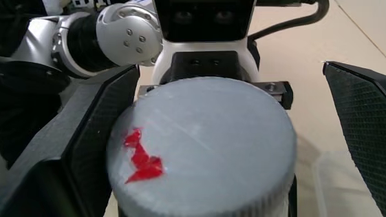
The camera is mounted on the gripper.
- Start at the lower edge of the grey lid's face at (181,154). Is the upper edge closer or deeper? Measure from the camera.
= Deeper.
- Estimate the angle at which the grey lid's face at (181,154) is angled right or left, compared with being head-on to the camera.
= 13° left.
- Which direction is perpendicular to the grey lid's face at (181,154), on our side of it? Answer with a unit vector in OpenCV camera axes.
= [-0.16, -0.60, -0.78]
